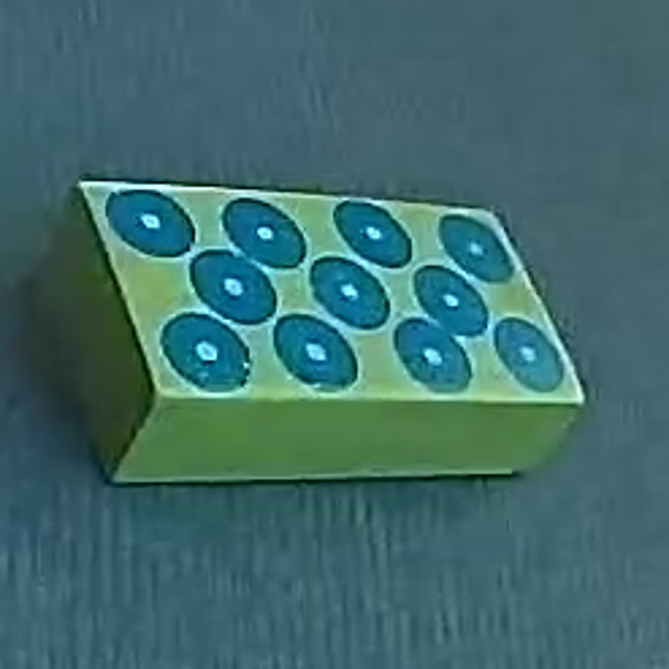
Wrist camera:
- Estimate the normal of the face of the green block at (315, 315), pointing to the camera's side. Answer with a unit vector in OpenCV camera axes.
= x=0.47, y=-0.61, z=-0.64
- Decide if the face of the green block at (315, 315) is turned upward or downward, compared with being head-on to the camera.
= up
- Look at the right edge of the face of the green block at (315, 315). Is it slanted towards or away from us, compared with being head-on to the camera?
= away
